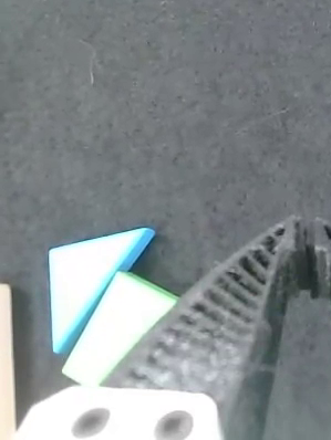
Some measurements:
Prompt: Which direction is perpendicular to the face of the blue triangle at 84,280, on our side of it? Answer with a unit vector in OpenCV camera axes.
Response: (-0.39, -0.15, -0.91)

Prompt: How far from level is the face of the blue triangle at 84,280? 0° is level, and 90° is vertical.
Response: 1 deg

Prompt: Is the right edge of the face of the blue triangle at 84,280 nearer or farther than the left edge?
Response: Nearer

